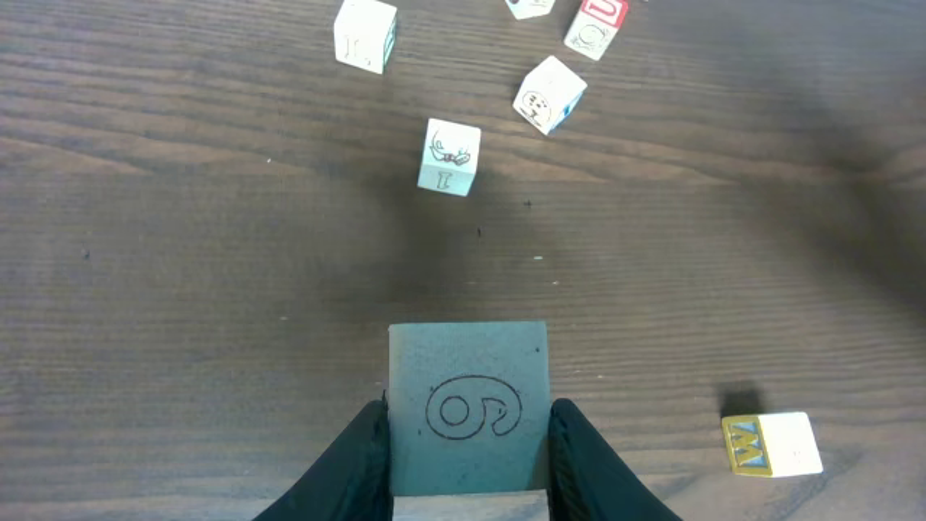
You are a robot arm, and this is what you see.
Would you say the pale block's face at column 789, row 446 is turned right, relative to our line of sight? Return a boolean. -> True
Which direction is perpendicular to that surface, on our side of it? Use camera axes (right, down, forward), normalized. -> (0.13, -0.33, -0.94)
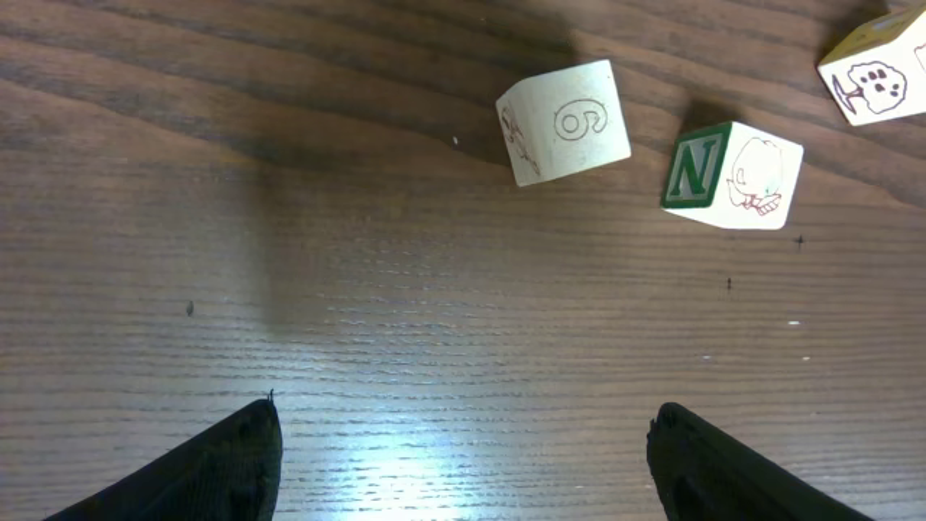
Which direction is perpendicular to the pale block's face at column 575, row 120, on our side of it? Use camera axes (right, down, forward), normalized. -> (0.19, 0.09, -0.98)
